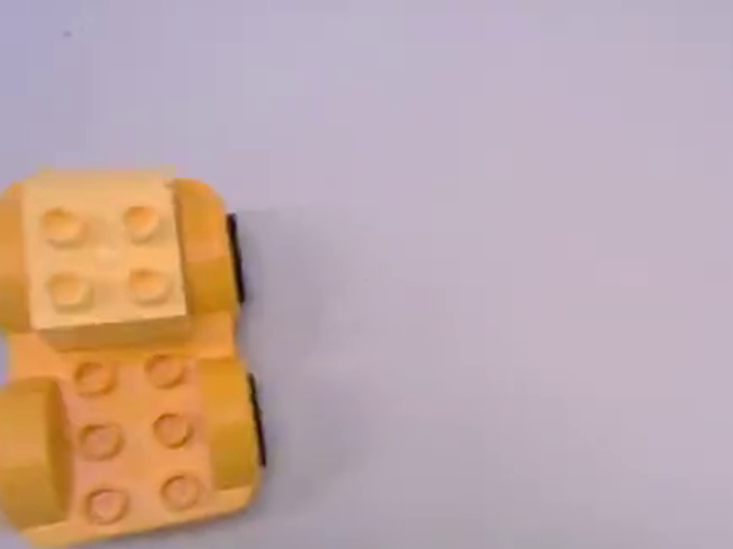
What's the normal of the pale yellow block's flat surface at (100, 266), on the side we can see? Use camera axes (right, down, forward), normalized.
[0.18, -0.33, -0.93]

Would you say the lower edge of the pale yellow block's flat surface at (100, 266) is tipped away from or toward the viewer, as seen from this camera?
Toward.

